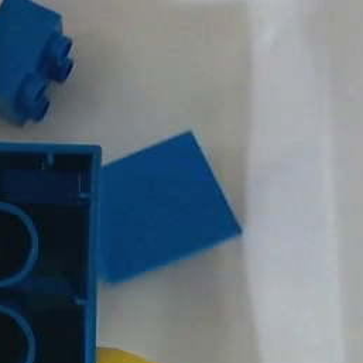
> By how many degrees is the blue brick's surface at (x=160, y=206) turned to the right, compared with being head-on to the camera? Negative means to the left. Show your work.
Normal (right, down, forward): [0.15, -0.22, -0.96]
Result: 7
